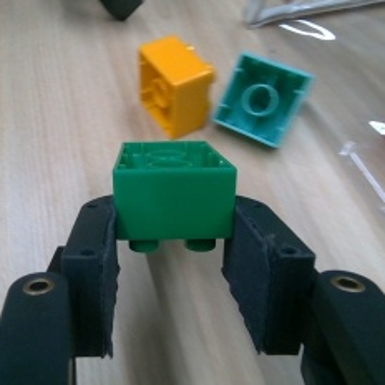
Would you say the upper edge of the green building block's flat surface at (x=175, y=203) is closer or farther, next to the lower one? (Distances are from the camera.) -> Closer.
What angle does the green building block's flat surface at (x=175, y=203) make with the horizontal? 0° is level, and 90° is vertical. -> 51°.
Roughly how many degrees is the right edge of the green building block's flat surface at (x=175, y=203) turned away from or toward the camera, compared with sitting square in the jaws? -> 0°.
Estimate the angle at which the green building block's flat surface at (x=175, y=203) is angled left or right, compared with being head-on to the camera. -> Right by 5°.
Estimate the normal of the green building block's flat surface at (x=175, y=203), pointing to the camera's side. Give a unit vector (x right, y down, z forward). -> x=0.13, y=0.28, z=-0.95
